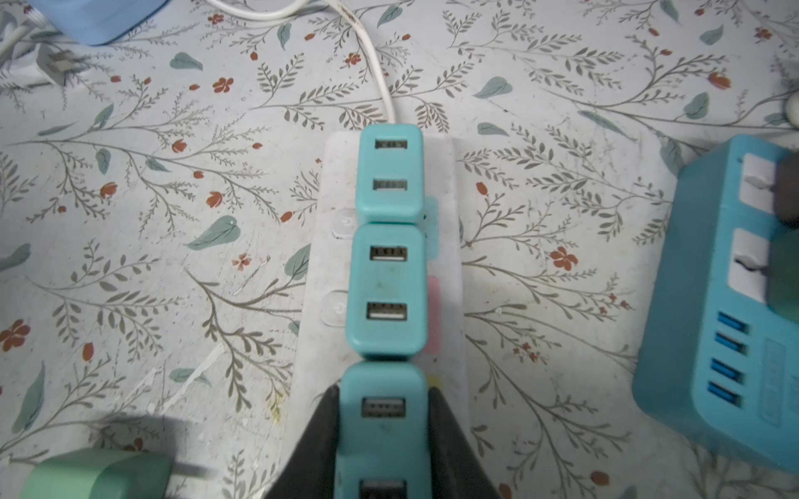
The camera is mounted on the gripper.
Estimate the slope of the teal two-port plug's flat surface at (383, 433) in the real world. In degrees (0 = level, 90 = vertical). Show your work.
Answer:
Normal (right, down, forward): [0.04, -0.21, -0.98]
Up: [0.02, -0.35, -0.94]
Result: 8 degrees
